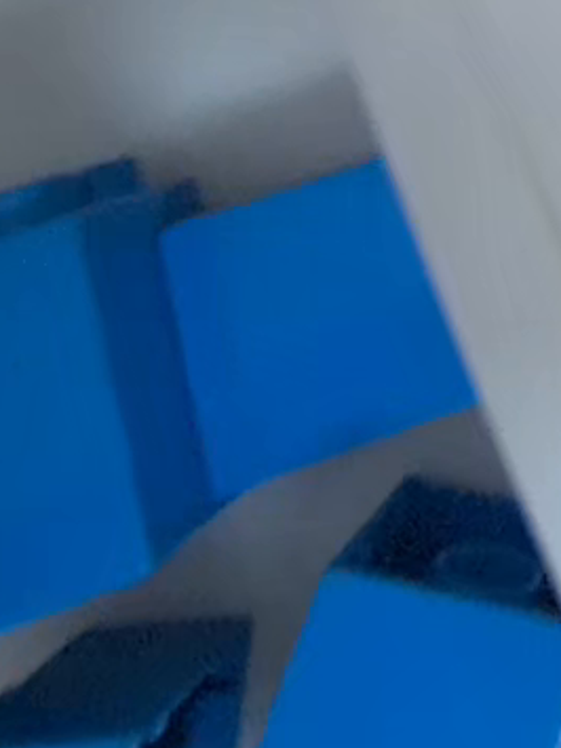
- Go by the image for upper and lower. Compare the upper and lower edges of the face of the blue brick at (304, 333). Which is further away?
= Lower
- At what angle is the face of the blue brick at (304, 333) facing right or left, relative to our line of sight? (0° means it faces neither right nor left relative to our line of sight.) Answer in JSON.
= {"direction": "left", "degrees": 18}
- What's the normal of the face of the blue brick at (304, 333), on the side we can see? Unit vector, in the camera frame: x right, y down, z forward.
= [-0.31, 0.21, -0.93]
